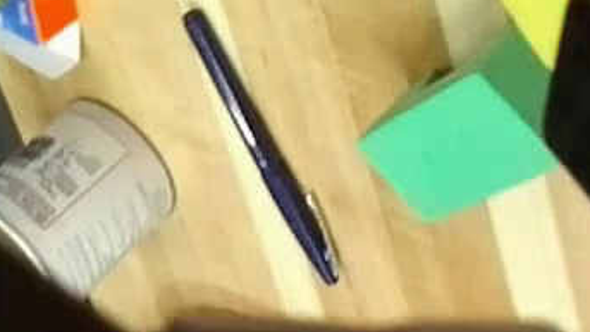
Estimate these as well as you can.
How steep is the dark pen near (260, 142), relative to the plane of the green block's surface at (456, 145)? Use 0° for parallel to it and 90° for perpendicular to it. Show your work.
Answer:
Ends: upper (188, 10); lower (336, 282)
Axis, lower to upper (right, down, forward): x=-0.41, y=-0.80, z=-0.44
Other normal: x=-0.60, y=0.62, z=-0.50
Result: 1 degree
